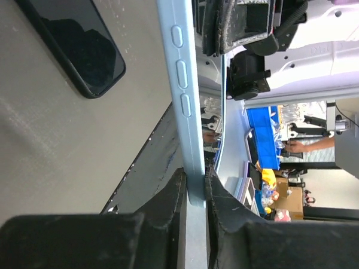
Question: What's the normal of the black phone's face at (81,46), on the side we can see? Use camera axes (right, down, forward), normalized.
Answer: [0.87, -0.04, -0.50]

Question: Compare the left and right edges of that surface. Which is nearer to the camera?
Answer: The left edge.

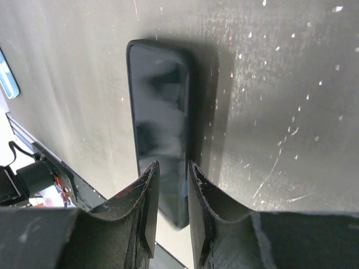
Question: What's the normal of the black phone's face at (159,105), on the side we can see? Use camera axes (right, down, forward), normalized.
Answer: [-0.66, 0.35, -0.66]

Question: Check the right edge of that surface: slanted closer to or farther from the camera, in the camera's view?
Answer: Closer to the camera.

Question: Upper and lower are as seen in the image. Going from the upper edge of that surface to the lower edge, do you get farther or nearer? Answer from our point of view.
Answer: Farther.

